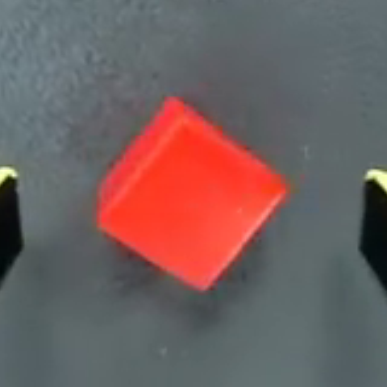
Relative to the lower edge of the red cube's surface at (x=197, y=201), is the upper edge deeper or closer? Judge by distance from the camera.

Closer

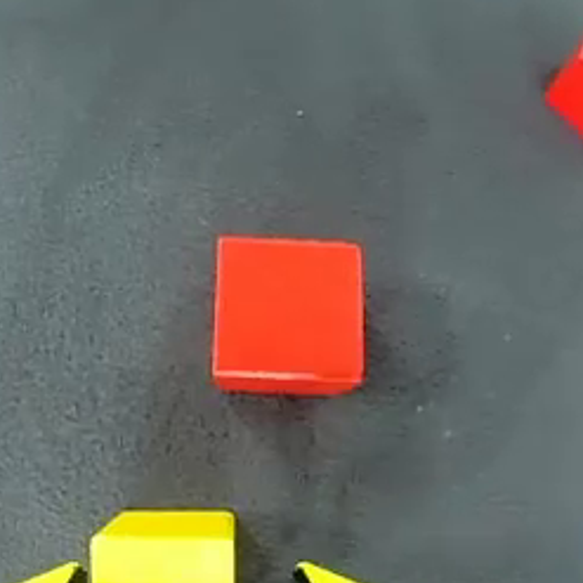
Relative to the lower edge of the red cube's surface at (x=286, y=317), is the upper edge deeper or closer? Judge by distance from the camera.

Deeper

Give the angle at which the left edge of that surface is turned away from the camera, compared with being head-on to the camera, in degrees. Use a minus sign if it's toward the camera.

-5

